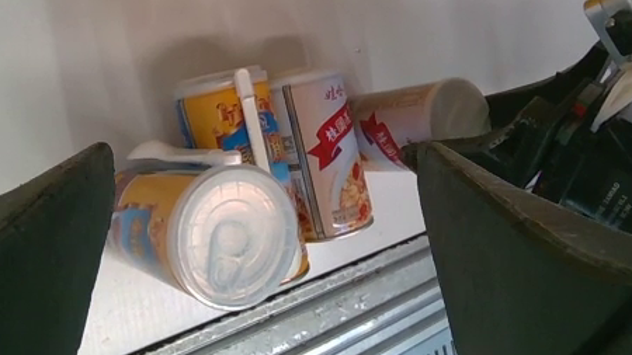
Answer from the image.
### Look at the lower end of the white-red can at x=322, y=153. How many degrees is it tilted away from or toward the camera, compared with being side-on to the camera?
away from the camera by 7°

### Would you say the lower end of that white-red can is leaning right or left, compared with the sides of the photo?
right

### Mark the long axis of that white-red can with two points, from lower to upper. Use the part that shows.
x=338, y=238 and x=306, y=72

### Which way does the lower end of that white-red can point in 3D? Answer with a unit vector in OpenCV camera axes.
(0.18, 0.97, 0.16)

